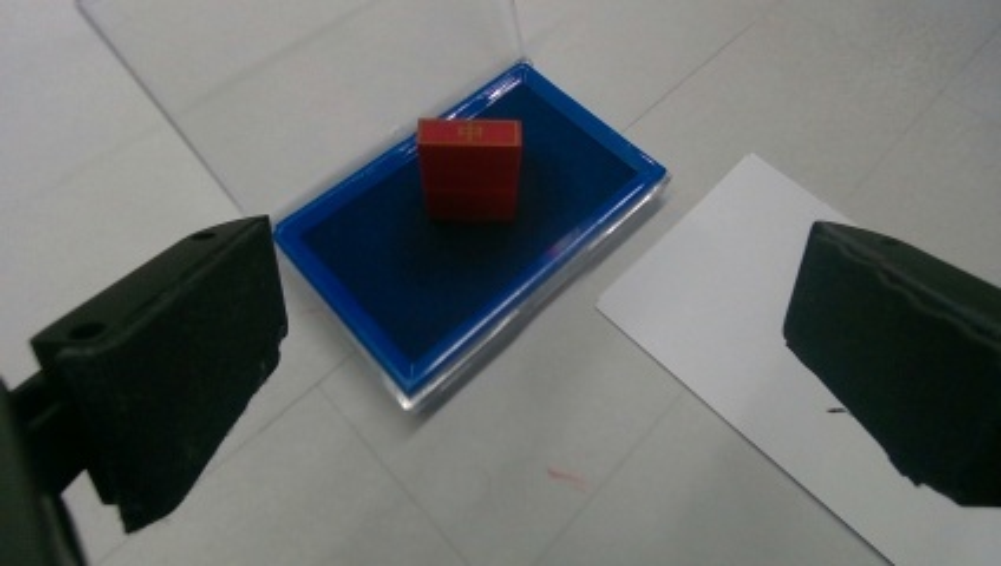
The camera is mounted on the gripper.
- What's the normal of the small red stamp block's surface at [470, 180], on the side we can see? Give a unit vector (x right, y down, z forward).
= [0.02, 0.86, -0.51]
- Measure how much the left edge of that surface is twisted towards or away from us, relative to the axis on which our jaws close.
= Towards us by 1°
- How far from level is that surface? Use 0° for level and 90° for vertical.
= 85°
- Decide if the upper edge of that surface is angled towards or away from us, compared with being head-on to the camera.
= Towards us
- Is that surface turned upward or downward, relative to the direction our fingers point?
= Downward
